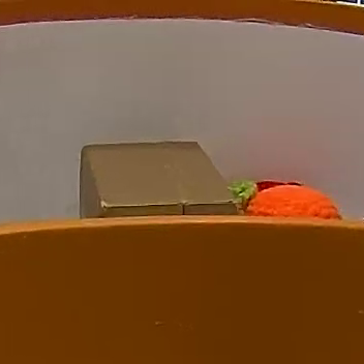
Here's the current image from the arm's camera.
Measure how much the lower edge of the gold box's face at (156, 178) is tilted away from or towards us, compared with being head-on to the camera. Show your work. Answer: Normal (right, down, forward): [0.03, -0.90, -0.42]
Result: Towards by 65°.
